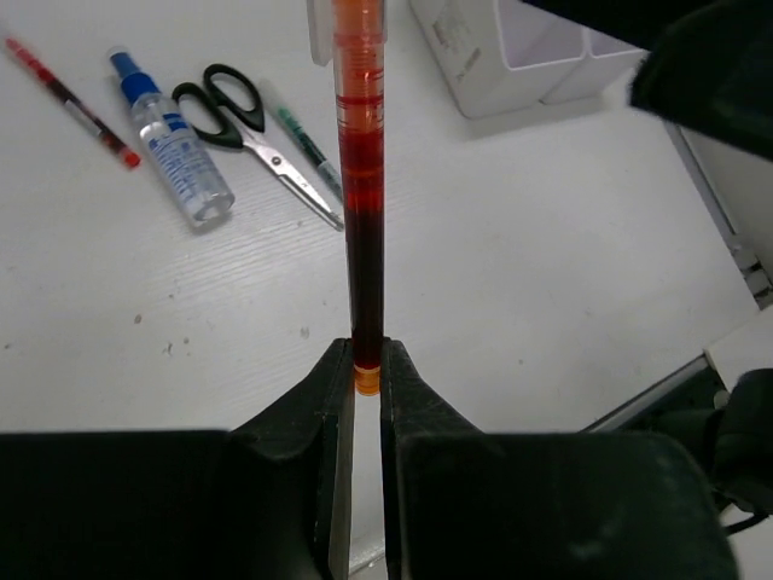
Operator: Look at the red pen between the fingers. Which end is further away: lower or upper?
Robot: Lower.
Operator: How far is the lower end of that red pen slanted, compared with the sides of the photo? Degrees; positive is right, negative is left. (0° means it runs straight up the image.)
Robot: 1
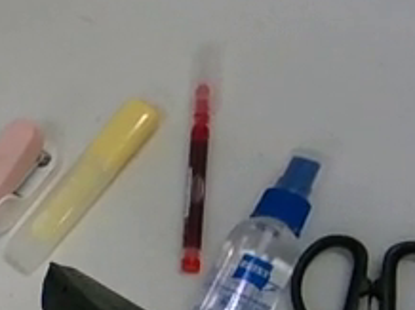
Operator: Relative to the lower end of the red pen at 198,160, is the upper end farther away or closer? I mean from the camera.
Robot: Farther away.
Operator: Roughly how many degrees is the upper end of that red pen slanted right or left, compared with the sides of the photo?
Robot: Right by 4°.
